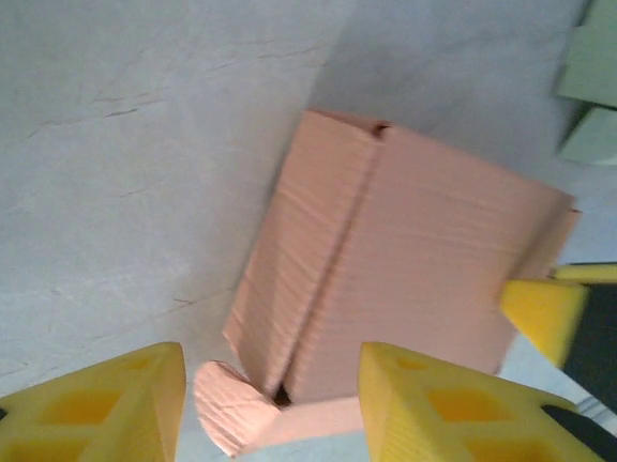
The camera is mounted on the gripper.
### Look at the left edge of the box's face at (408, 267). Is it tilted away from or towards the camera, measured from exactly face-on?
Towards.

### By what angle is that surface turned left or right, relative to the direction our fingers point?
Right by 29 degrees.

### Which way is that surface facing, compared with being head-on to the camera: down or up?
Down.

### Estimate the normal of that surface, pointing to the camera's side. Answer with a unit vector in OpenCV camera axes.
x=0.56, y=0.36, z=-0.75

